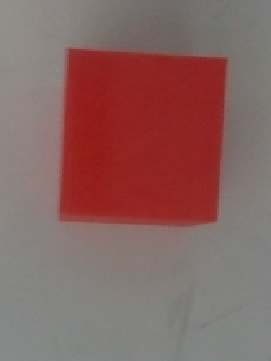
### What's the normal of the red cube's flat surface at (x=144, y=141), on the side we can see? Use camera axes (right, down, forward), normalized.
[0.11, 0.09, -0.99]

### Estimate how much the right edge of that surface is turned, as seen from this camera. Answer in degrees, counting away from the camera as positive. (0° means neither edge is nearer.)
7

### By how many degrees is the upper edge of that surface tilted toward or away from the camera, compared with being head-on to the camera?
2° toward the camera

